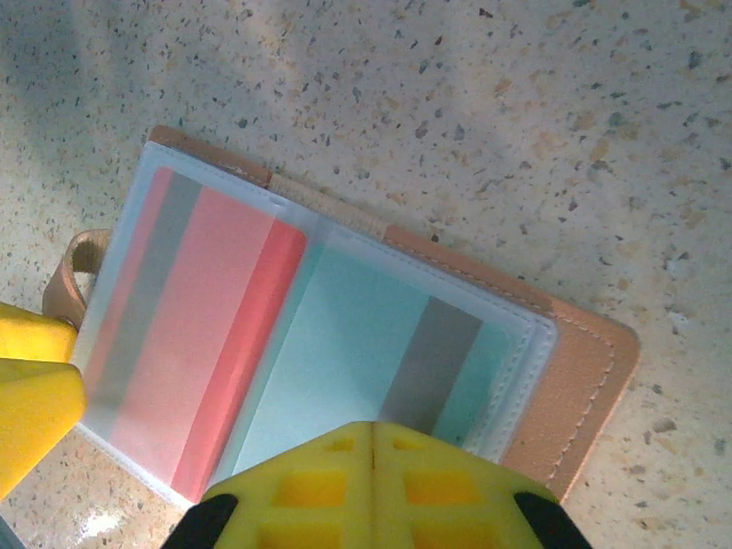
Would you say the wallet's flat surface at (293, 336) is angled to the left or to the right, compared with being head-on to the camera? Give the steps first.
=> Normal (right, down, forward): (-0.44, -0.06, -0.90)
Result: To the left.
